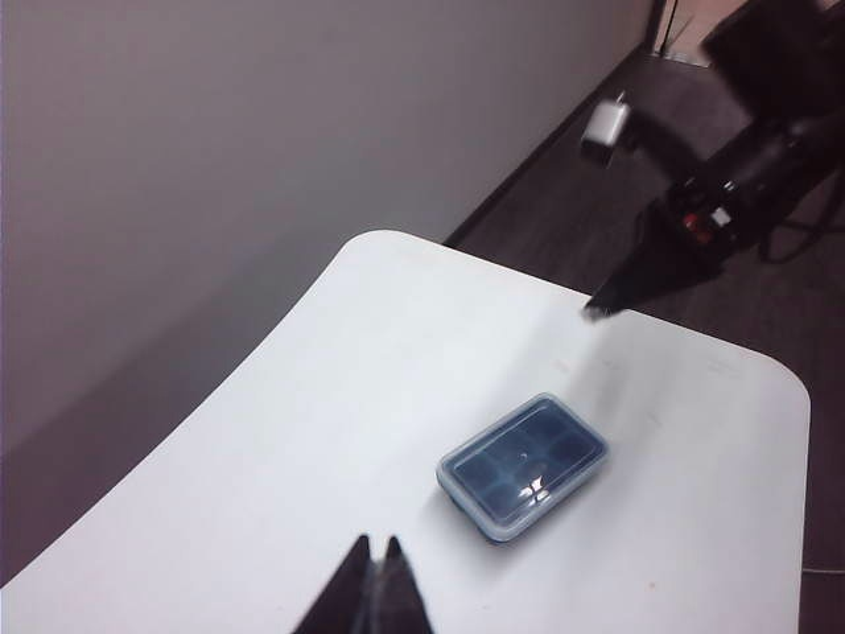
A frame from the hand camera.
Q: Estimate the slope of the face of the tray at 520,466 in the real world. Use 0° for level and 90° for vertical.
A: 2 degrees
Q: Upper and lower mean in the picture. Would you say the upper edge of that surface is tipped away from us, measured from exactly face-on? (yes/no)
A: yes
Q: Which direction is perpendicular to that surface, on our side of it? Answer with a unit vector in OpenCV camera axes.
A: x=0.06, y=-0.76, z=-0.65
